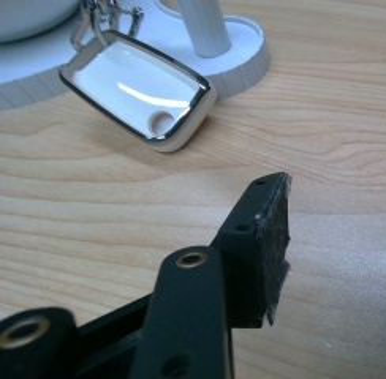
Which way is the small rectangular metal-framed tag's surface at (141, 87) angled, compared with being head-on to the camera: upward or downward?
upward

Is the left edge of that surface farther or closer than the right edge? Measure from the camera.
farther

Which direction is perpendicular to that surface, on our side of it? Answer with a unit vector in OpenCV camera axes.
[-0.43, -0.17, -0.89]

